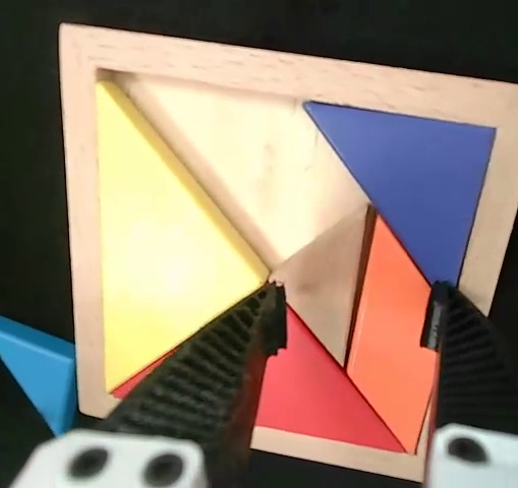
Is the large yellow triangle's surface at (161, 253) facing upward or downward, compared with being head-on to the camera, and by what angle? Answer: 19° down
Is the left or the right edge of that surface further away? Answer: Left
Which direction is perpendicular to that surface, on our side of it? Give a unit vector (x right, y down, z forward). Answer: (-0.29, 0.27, -0.92)
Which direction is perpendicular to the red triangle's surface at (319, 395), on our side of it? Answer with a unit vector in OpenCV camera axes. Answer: (-0.30, 0.31, -0.90)
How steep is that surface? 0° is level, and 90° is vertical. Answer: 1°
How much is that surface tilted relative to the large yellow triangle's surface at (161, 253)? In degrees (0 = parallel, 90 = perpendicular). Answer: 2°
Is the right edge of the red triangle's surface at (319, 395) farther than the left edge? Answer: No
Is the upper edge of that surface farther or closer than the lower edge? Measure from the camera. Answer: Closer
